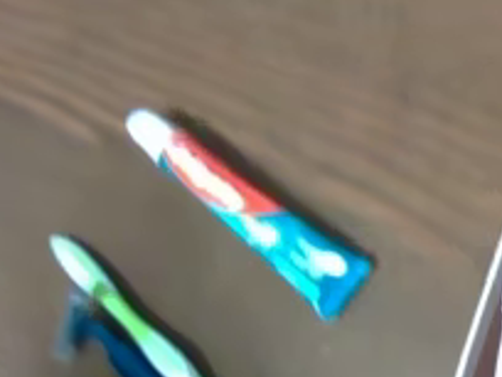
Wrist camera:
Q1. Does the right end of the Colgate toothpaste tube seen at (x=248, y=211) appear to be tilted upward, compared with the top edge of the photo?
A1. nope

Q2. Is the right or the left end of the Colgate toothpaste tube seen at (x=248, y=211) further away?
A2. the left end

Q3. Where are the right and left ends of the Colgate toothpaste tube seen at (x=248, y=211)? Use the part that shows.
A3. (x=353, y=297) and (x=130, y=115)

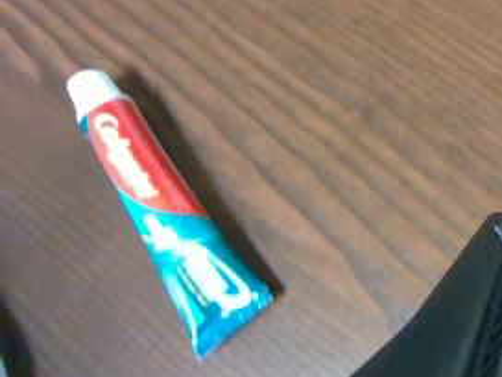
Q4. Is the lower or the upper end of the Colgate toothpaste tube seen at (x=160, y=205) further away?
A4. the upper end

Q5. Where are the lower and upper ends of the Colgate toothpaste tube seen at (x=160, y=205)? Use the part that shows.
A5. (x=235, y=335) and (x=82, y=70)

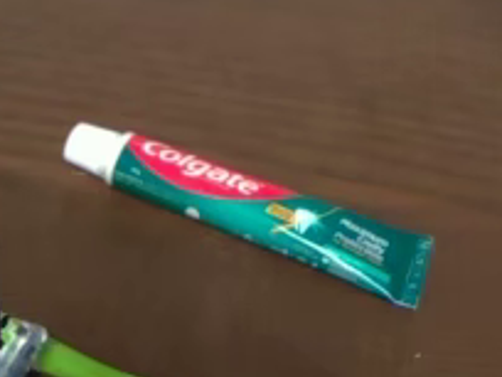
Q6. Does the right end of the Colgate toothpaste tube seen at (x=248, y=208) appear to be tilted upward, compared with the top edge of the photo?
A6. nope

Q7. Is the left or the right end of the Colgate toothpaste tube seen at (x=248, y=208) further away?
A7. the left end

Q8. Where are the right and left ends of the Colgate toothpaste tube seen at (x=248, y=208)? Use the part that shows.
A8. (x=426, y=274) and (x=66, y=140)

